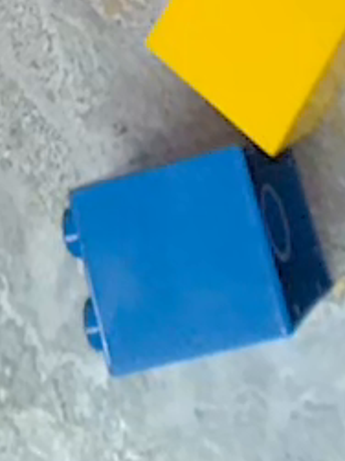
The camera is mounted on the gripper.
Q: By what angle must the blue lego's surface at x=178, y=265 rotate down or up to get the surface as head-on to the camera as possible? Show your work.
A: Normal (right, down, forward): (-0.34, 0.18, -0.92)
Result: Turn it up by 12°
